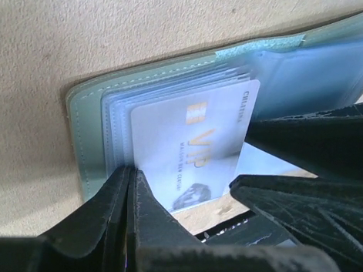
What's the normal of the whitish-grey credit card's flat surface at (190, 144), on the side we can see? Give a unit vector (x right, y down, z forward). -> [0.39, 0.69, -0.61]
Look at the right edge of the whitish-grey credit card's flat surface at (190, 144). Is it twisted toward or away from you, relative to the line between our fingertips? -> Away.
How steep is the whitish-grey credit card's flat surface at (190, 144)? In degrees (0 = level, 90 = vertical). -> 7 deg.
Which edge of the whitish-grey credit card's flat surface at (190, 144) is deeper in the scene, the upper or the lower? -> Lower.
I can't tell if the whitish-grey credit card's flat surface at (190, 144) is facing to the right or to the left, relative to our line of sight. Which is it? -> Right.
